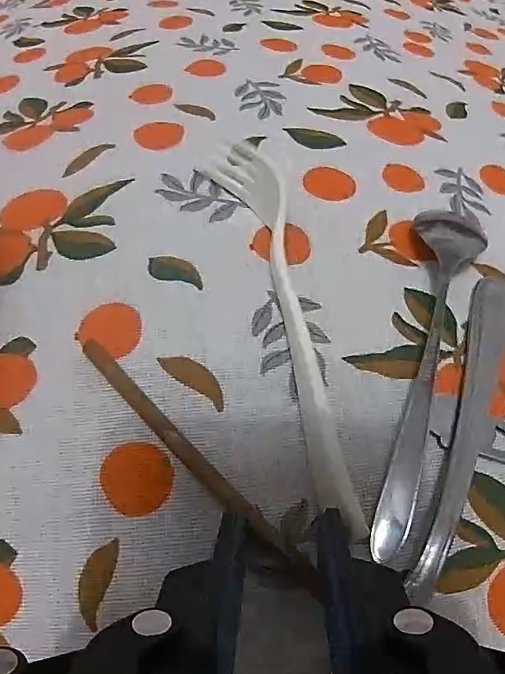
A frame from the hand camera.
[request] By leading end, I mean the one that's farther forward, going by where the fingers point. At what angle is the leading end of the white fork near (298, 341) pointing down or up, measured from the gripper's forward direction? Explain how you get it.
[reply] Ends: upper (250, 139); lower (344, 544)
Axis, lower to upper (right, down, forward): [-0.15, -0.84, 0.51]
Fingers: [0.05, -0.14, 0.99]
Result: 51° up
